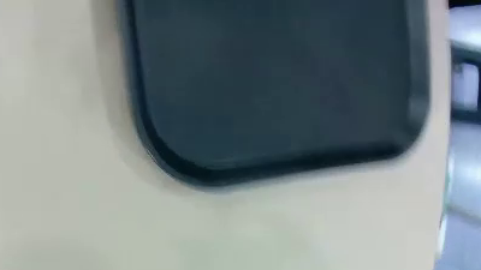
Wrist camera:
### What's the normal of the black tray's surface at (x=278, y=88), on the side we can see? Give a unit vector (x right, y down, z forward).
(0.48, 0.09, -0.87)

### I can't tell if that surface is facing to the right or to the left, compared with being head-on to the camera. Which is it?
right

